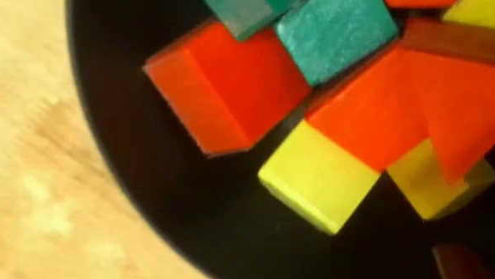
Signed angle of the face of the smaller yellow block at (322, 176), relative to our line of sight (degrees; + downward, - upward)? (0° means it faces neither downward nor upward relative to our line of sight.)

3

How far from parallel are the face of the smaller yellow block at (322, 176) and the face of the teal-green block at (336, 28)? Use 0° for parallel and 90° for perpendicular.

23 deg

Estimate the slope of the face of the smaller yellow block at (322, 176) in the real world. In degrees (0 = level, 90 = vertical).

14 deg

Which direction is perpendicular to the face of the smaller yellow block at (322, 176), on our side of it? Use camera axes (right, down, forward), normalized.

(-0.12, 0.00, -0.99)

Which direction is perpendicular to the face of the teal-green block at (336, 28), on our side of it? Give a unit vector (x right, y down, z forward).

(-0.15, 0.38, -0.91)

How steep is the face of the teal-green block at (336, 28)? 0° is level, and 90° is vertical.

10 deg

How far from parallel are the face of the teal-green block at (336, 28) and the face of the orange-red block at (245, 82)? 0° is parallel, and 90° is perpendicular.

43 deg

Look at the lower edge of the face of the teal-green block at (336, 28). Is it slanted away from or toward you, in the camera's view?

away

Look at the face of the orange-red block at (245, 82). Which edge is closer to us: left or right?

left

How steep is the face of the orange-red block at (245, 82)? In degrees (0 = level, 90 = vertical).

42 deg

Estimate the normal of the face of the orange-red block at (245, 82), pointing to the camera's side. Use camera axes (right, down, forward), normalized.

(0.50, 0.05, -0.86)

